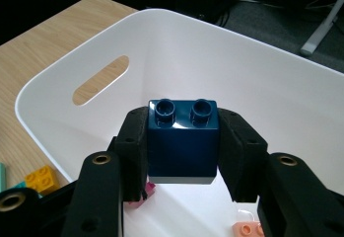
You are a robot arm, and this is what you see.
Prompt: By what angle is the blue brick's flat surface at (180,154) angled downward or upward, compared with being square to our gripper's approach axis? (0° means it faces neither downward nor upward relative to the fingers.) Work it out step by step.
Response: Normal (right, down, forward): (-0.02, 0.32, -0.95)
Fingers: (-0.04, -0.31, 0.95)
Result: 1 degree down

